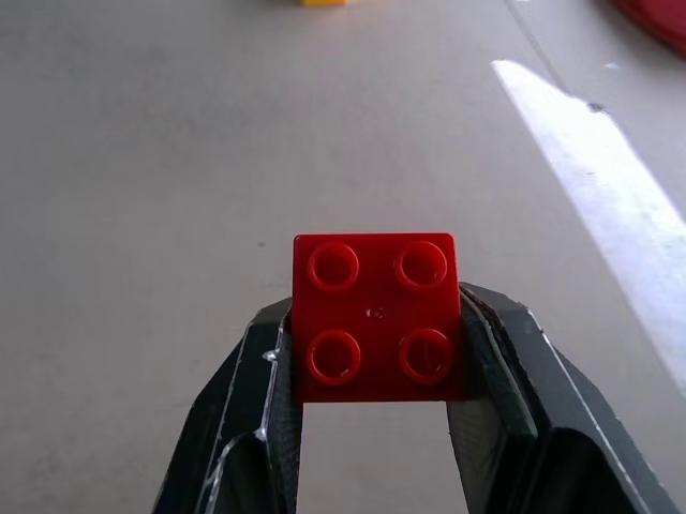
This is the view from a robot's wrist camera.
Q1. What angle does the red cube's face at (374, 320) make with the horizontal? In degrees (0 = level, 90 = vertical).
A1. 18°

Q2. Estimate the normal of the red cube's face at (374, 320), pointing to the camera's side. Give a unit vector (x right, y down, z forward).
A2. (-0.04, -0.22, -0.97)

